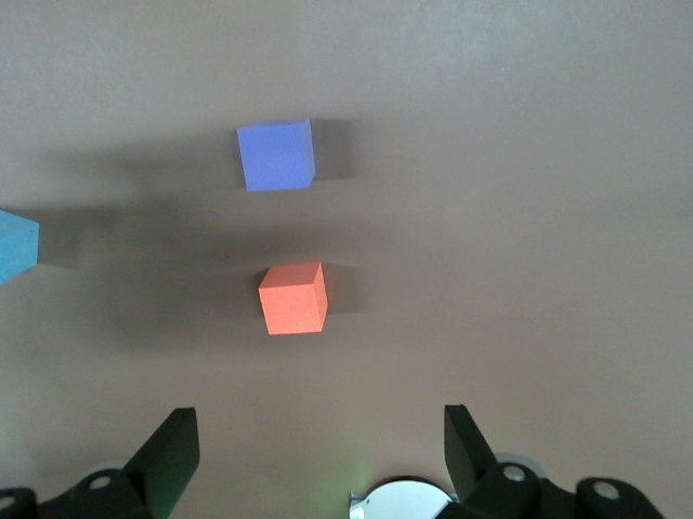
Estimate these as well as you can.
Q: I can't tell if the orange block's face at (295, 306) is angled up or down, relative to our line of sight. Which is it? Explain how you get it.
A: Normal (right, down, forward): [-0.07, 0.39, -0.92]
Result: Down.
